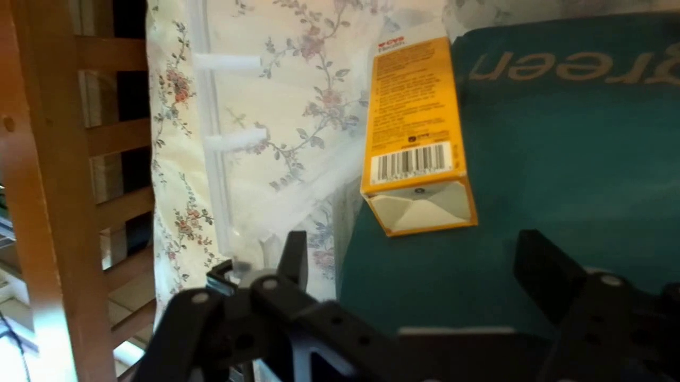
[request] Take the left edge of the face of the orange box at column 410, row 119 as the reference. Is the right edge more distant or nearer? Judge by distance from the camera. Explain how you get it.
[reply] Normal (right, down, forward): [-0.38, -0.59, -0.71]
Result: nearer
